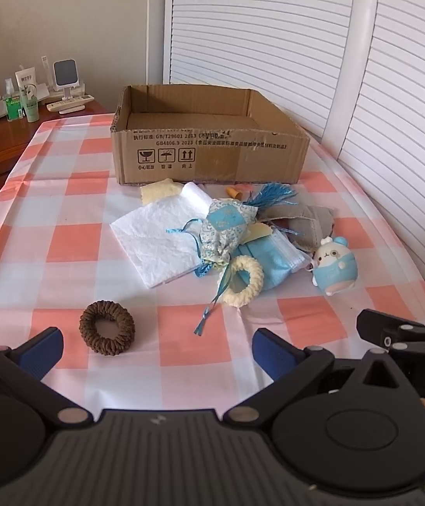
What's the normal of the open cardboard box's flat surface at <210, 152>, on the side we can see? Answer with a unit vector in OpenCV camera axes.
x=0.18, y=0.74, z=-0.65
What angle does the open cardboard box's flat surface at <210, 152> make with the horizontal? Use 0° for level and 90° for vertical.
90°
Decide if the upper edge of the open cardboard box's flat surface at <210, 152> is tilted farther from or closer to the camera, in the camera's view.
closer
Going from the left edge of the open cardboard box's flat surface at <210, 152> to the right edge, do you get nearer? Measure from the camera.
no
